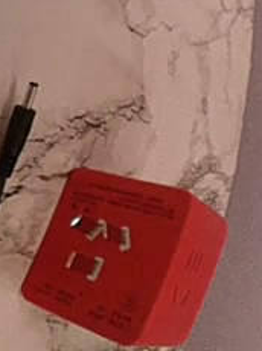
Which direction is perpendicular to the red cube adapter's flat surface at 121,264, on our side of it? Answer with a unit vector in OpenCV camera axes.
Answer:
x=-0.42, y=-0.27, z=-0.87
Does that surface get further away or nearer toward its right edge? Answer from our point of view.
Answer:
nearer
